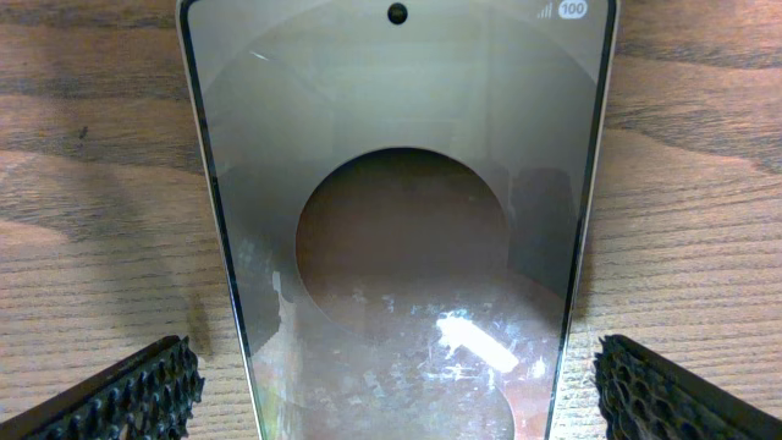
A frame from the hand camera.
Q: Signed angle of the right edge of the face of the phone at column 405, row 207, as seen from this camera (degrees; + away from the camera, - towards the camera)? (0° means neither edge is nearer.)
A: 3
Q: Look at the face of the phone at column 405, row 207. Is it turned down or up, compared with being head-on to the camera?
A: Down
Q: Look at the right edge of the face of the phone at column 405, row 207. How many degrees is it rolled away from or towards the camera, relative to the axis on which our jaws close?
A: 2° away
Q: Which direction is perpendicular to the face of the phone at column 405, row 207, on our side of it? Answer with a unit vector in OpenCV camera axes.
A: x=0.02, y=0.37, z=-0.93
